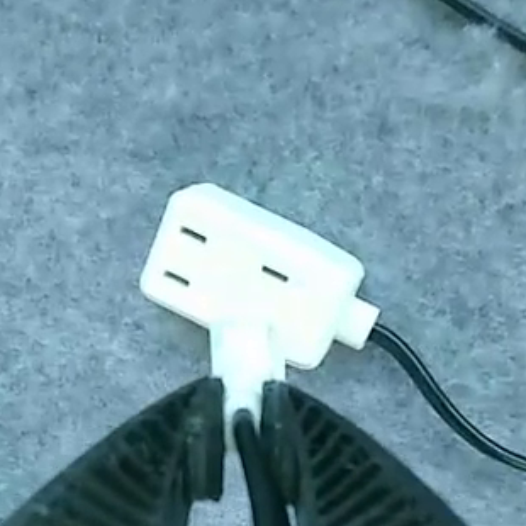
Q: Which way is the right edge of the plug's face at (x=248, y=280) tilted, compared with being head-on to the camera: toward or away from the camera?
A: toward
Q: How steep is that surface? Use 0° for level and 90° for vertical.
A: 2 degrees
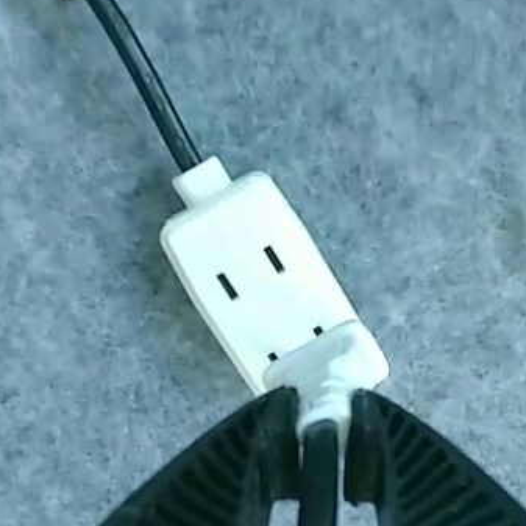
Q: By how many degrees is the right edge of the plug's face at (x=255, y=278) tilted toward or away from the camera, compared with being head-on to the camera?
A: toward by 4 degrees
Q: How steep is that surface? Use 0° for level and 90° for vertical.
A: 2 degrees
